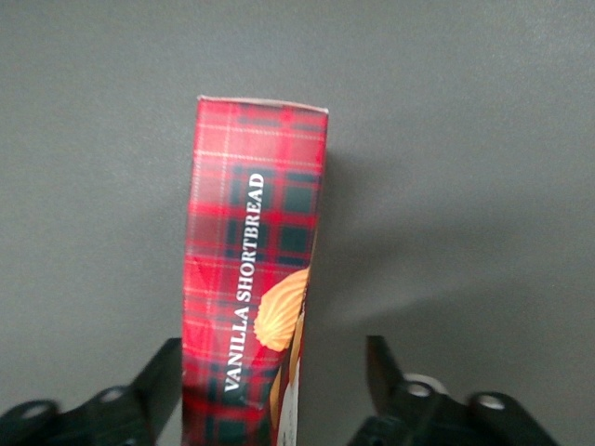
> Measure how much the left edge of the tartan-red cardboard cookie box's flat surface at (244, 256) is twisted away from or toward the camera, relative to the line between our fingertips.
Toward the camera by 1°
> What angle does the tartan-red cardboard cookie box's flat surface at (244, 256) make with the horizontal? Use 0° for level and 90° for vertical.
1°
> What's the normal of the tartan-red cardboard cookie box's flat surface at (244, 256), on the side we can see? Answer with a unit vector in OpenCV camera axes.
x=0.01, y=0.06, z=-1.00
